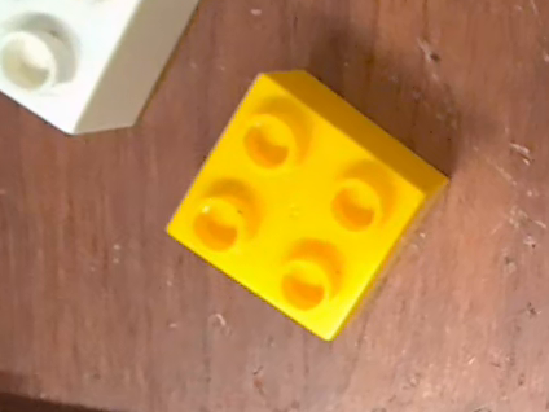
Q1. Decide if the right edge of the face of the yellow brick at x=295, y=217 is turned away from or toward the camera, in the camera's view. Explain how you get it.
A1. Normal (right, down, forward): [-0.36, 0.11, -0.93]
Result: Toward the camera

